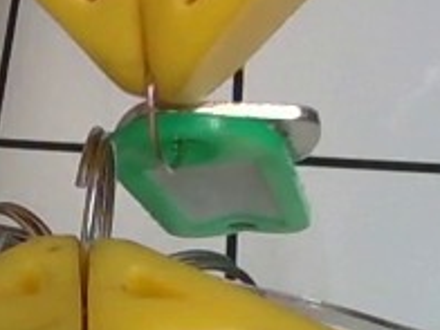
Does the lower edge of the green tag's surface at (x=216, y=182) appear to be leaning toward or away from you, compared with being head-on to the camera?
Away

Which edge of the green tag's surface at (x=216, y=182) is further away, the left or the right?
Right

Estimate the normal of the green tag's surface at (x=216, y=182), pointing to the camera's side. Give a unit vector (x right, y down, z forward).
(0.12, 0.89, -0.44)

